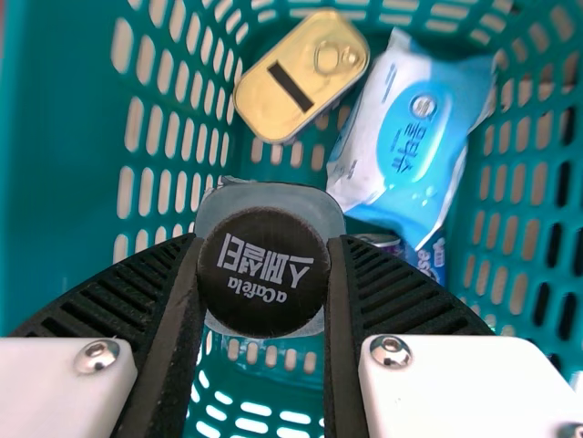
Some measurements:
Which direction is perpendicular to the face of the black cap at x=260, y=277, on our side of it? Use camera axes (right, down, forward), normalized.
[0.01, -0.02, -1.00]
